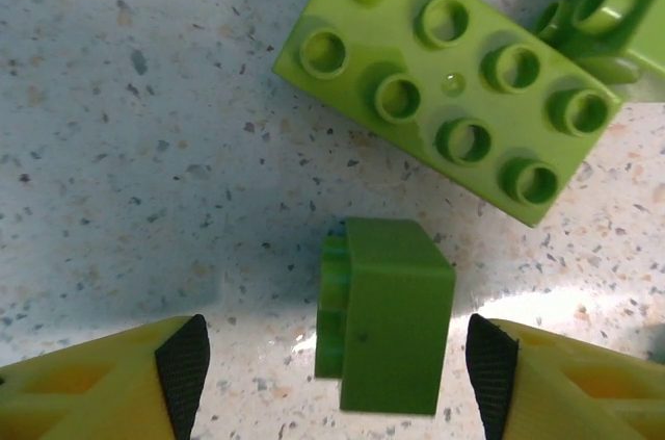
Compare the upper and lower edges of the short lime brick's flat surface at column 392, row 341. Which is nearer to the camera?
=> Upper
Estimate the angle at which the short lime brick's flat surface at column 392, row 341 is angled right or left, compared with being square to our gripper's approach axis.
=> Right by 1°
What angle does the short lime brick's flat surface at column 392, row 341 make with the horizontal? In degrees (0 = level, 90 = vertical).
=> 1°
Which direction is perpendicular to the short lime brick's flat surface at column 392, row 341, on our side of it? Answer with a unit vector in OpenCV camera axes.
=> x=0.00, y=0.28, z=-0.96
